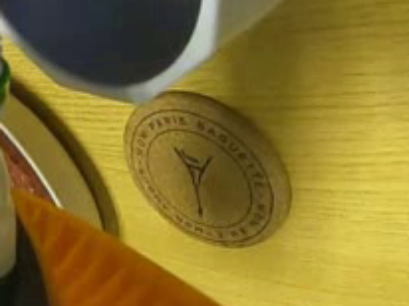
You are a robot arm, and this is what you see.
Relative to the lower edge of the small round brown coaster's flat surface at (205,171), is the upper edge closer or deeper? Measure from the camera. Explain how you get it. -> Normal (right, down, forward): (-0.60, 0.49, -0.63)
Result: closer
